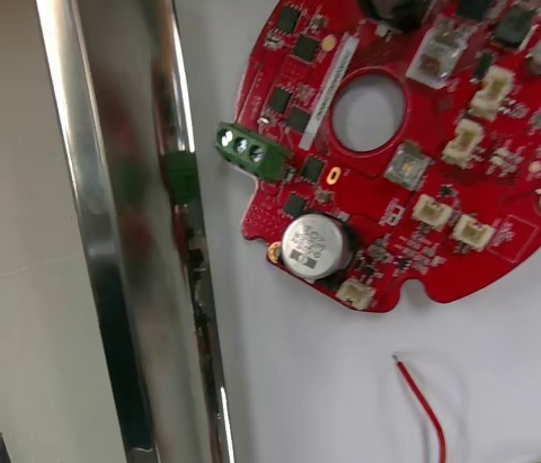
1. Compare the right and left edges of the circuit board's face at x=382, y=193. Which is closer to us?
the right edge
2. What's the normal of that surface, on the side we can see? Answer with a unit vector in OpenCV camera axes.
[-0.37, -0.06, -0.93]
